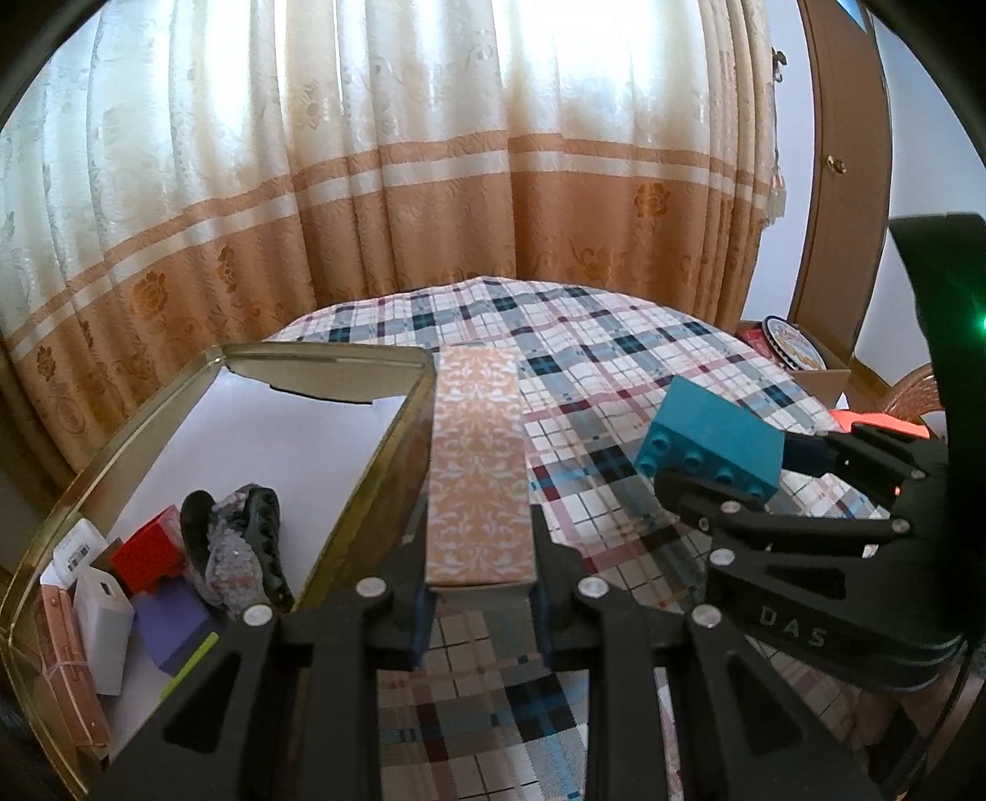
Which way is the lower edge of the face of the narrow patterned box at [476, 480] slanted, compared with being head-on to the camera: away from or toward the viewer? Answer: Toward the viewer.
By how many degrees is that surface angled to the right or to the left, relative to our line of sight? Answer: 1° to the right.
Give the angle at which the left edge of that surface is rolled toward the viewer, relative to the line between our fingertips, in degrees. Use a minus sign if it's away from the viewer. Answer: 1
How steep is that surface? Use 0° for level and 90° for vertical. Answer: 11°.
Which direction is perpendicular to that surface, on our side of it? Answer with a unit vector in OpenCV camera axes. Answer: [0.06, -0.63, -0.77]
